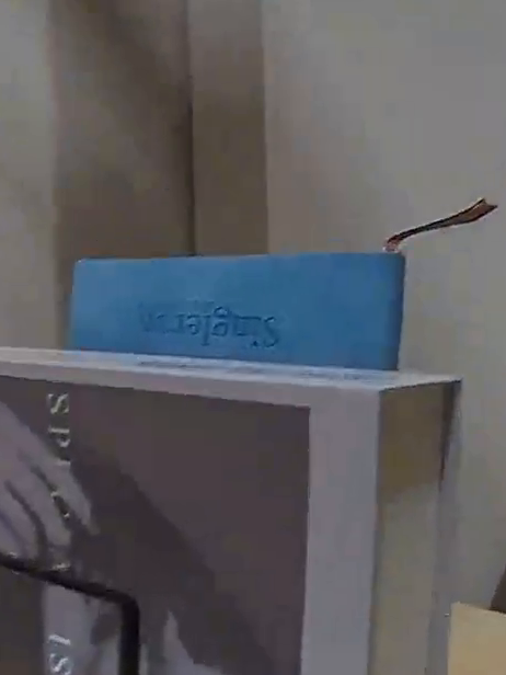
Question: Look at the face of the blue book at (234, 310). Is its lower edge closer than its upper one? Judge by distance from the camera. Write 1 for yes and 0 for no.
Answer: 1

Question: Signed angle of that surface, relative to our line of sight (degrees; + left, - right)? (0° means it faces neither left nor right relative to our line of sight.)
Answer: 35

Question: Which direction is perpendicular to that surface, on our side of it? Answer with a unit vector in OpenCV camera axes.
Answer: [-0.56, -0.10, -0.82]

